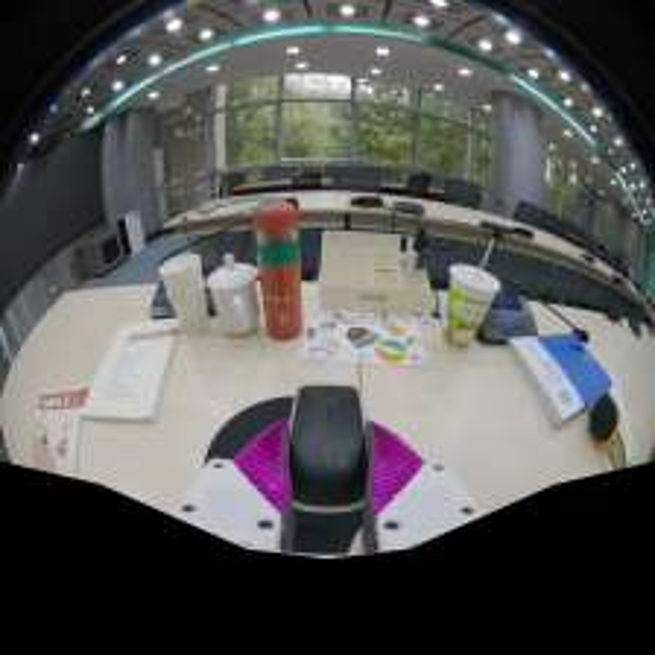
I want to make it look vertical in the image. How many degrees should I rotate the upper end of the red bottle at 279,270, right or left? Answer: Turn it right by 4 degrees
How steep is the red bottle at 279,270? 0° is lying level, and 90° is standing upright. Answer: 86 degrees
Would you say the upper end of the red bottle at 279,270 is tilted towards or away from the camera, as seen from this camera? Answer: Towards
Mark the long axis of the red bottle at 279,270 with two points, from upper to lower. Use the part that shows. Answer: 275,202 and 285,338
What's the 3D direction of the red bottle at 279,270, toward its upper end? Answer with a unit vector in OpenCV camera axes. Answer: (0.01, -0.83, -0.55)
